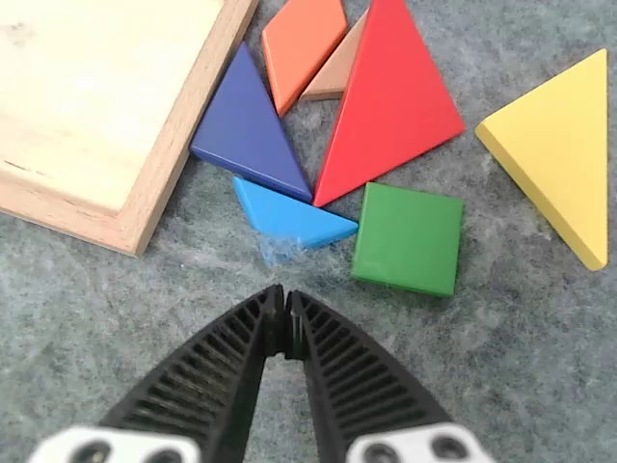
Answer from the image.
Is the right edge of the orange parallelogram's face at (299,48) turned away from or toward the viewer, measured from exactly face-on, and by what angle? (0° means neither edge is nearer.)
5° away.

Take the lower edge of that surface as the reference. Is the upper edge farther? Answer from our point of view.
Yes.

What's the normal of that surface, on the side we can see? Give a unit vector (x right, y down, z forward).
(0.08, -0.24, -0.97)

